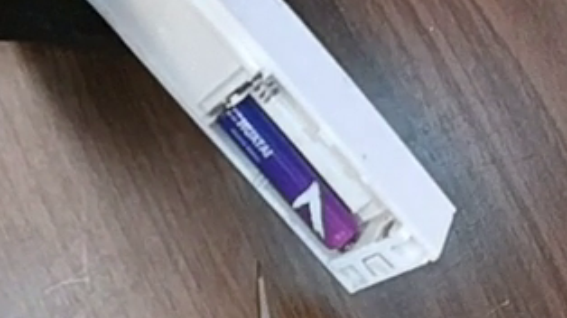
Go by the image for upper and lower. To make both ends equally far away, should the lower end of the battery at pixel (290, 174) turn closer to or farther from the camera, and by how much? Turn it closer to the camera by 10°.
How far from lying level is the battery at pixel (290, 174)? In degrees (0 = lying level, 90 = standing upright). 6°.
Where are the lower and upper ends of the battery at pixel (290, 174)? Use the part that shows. (352, 242) and (228, 106)
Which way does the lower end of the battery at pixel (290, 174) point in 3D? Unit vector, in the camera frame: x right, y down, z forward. x=0.67, y=0.73, z=0.15
